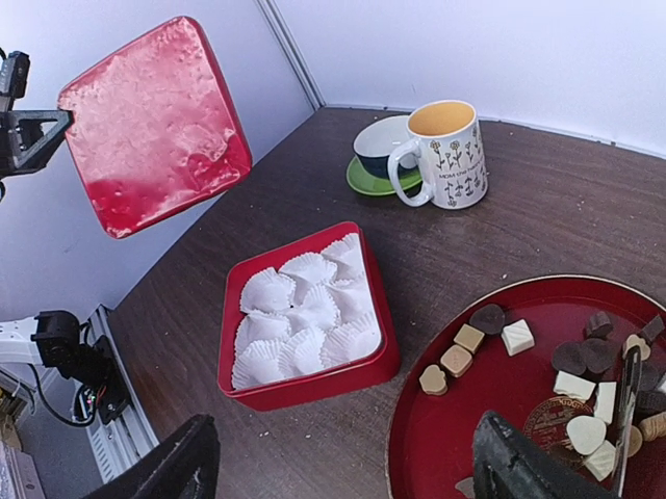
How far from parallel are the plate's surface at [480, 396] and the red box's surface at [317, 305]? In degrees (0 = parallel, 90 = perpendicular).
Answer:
3 deg
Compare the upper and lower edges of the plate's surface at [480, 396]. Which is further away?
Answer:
the upper edge
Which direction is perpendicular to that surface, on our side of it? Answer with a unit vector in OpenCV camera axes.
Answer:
x=-0.37, y=-0.62, z=-0.69
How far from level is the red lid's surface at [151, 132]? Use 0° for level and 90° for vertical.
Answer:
67 deg
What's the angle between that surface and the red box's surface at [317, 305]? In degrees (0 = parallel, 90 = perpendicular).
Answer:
62 deg
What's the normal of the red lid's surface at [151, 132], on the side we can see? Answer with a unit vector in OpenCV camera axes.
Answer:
x=0.09, y=0.32, z=-0.94
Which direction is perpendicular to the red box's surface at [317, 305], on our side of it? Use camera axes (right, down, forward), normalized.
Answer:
x=-0.36, y=-0.58, z=-0.73
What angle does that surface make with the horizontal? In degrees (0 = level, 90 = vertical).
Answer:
5 deg
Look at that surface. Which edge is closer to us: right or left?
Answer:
the right edge
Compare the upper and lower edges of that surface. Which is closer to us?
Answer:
the lower edge
